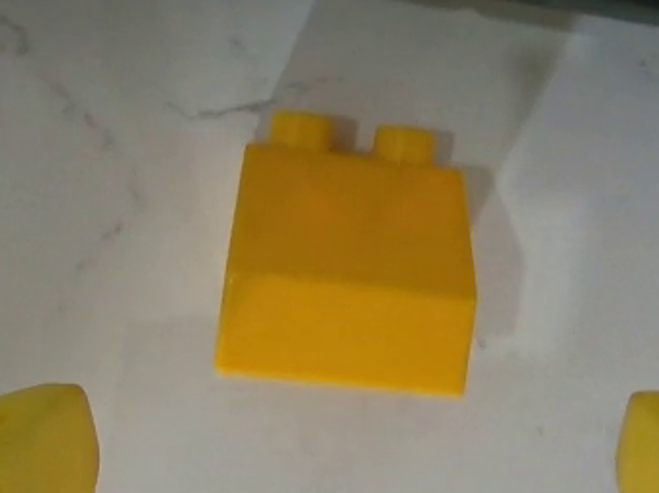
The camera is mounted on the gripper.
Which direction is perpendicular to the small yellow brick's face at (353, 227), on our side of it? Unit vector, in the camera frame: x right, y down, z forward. (0.14, -0.61, -0.78)
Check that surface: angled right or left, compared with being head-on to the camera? right
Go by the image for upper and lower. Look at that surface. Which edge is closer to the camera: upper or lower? the lower edge
